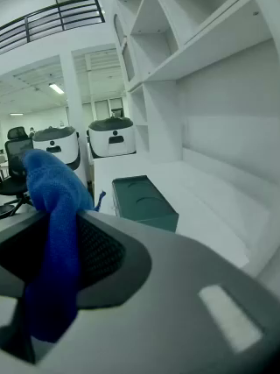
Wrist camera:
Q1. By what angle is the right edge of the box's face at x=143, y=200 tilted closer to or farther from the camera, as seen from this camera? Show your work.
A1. Normal (right, down, forward): (0.00, -0.87, -0.49)
Result: farther from the camera by 3°

